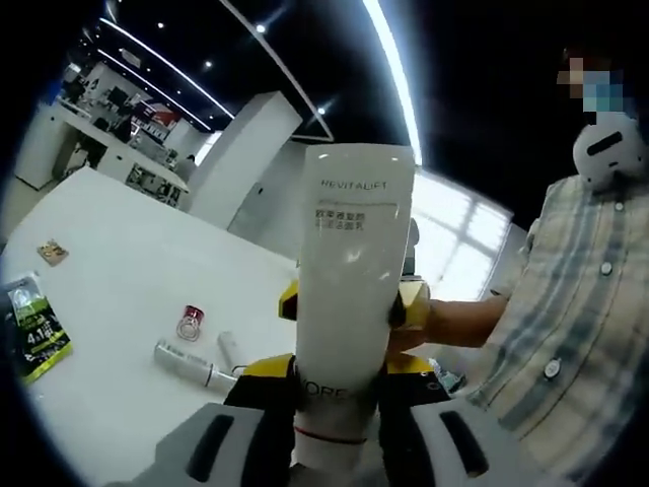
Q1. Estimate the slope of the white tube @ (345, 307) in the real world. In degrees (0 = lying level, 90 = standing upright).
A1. 64 degrees

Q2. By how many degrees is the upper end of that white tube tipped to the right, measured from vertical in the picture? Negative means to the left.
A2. 7

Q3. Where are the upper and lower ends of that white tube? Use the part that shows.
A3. (361, 141) and (322, 469)

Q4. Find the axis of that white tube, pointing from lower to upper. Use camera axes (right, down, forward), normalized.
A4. (0.10, -0.99, 0.05)

